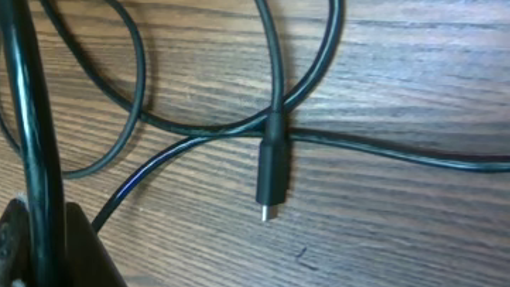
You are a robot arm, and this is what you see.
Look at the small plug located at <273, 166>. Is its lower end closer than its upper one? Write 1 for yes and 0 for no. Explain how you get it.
Ends: lower <267, 222>; upper <279, 112>
Axis, upper to lower (right, down, forward): x=-0.12, y=0.97, z=0.20
Result: 0

